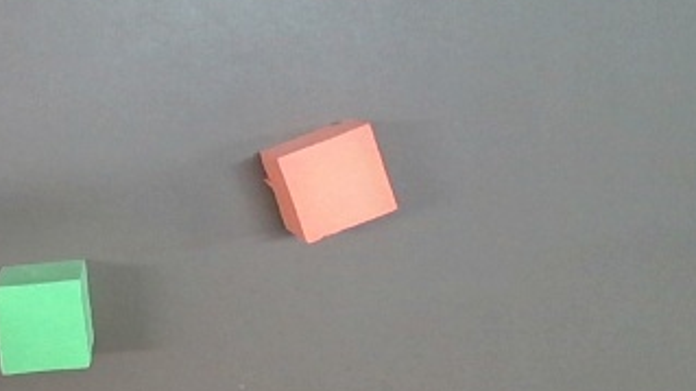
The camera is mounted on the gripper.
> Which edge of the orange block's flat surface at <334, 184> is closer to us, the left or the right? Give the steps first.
Normal (right, down, forward): [0.27, 0.12, -0.96]
Result: left
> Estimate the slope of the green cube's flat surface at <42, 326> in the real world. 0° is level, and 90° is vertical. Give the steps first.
Normal (right, down, forward): [0.29, 0.14, -0.95]
Up: [0.28, 0.14, -0.95]
Result: 1°
